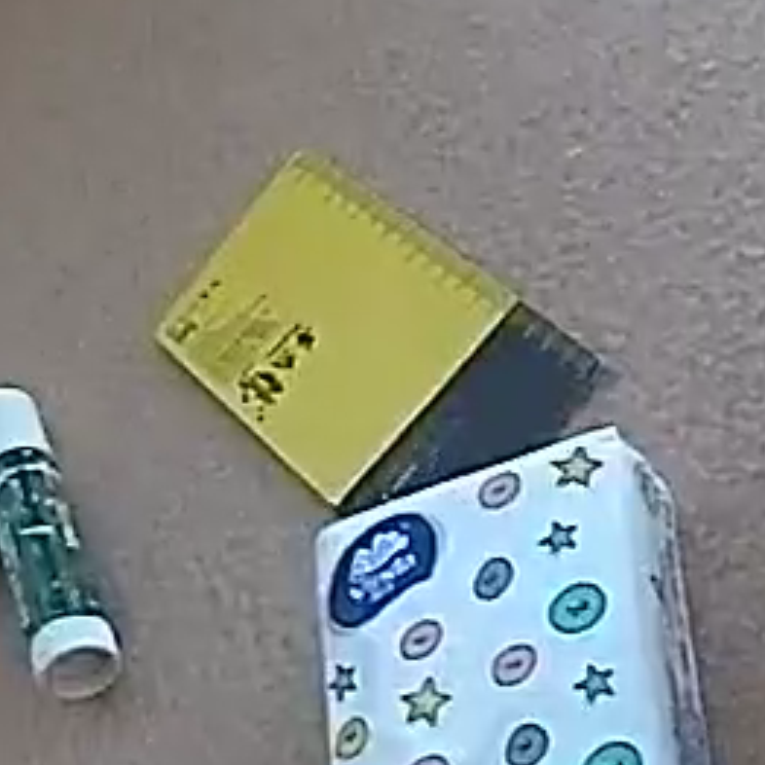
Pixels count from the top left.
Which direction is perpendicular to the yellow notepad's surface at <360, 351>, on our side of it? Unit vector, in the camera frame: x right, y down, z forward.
[-0.49, -0.49, -0.72]
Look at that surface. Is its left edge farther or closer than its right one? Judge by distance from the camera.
Farther
